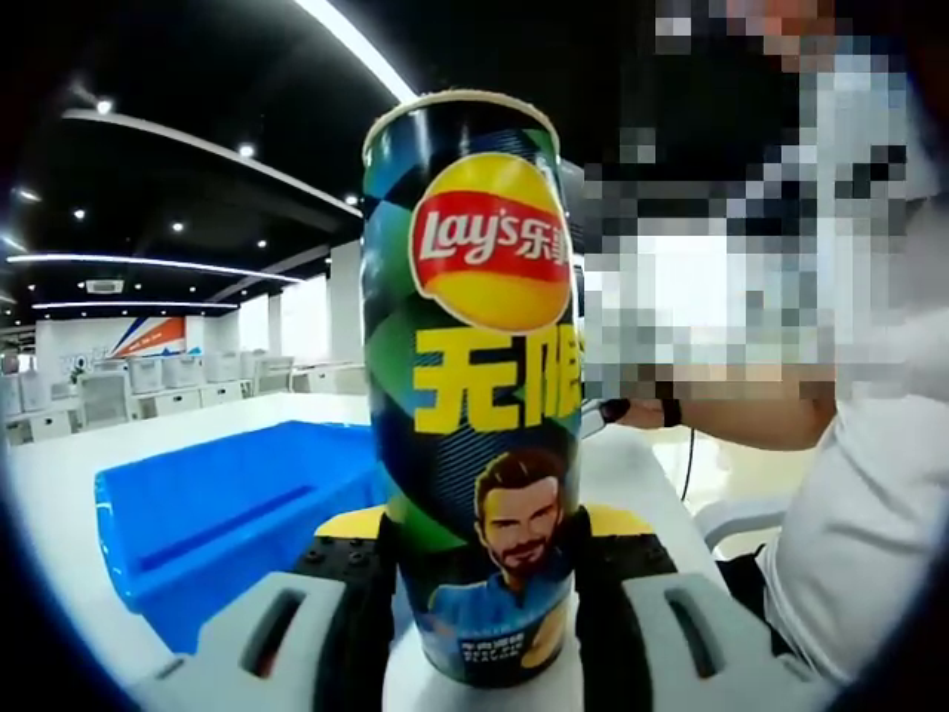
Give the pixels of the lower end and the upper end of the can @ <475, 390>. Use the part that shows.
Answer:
<501, 686> and <457, 90>
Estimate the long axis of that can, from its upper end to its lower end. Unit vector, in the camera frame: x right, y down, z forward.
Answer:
[0.07, 1.00, 0.01]
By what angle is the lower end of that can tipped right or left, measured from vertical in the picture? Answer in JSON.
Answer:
{"direction": "right", "degrees": 4}
